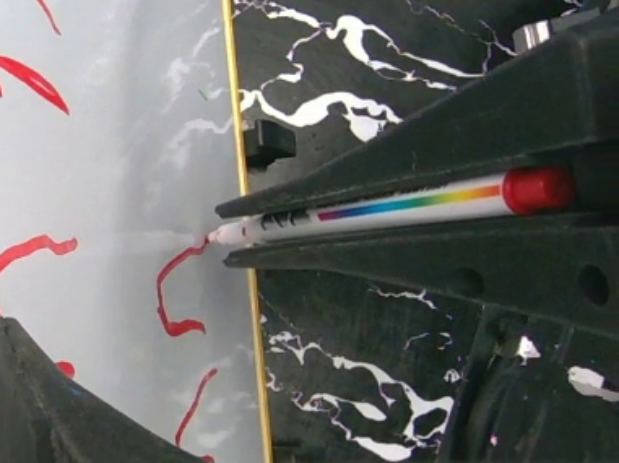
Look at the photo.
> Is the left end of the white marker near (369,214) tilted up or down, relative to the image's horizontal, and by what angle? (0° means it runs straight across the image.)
down by 8°
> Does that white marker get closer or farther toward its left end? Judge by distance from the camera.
farther
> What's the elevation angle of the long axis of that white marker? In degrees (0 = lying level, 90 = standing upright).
75°
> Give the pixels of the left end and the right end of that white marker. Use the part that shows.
(208,236) and (574,187)
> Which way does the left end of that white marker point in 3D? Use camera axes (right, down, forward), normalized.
x=-0.65, y=0.08, z=0.76
